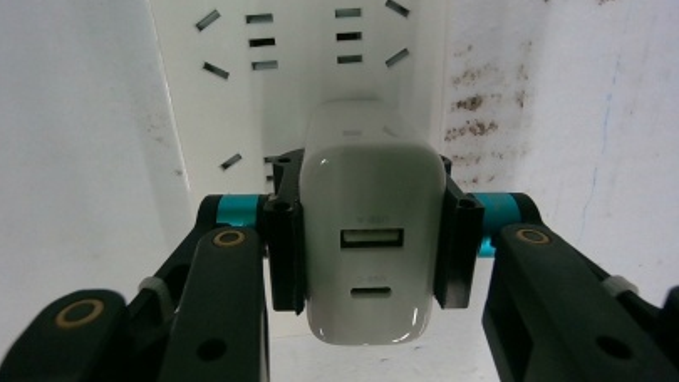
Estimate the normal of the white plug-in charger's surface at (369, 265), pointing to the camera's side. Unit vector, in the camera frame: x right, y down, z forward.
x=0.08, y=0.35, z=-0.93
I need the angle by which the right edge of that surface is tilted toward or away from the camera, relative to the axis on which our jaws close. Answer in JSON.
{"direction": "away", "degrees": 2}
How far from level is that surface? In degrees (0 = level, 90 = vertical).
4 degrees.
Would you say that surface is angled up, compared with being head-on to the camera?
No.
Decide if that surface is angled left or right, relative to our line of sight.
Right.
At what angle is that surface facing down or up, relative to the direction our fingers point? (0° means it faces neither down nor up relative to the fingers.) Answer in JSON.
{"direction": "down", "degrees": 1}
